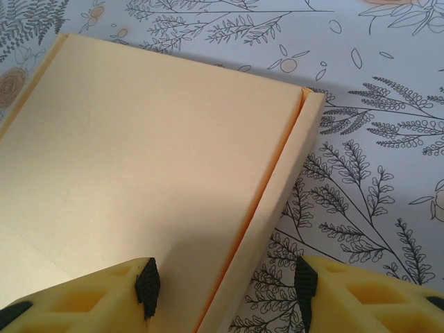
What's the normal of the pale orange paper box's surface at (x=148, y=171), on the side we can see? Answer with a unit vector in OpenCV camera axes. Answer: (-0.27, -0.30, -0.92)
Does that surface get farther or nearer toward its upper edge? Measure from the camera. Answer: farther
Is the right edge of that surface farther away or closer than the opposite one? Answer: closer
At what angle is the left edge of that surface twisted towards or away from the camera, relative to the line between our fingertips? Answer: away by 15 deg
